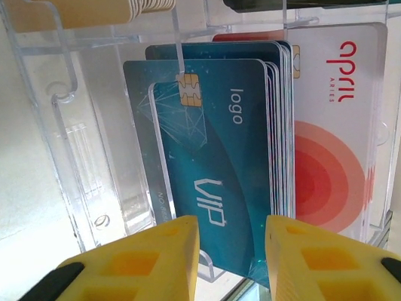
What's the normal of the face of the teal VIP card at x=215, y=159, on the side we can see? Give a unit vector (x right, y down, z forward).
x=-0.49, y=0.42, z=-0.76
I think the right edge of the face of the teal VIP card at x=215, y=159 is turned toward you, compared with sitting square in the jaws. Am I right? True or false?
true
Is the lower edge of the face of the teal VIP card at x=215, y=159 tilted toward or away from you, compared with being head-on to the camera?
away
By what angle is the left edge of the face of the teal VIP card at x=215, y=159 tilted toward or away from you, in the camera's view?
30° away
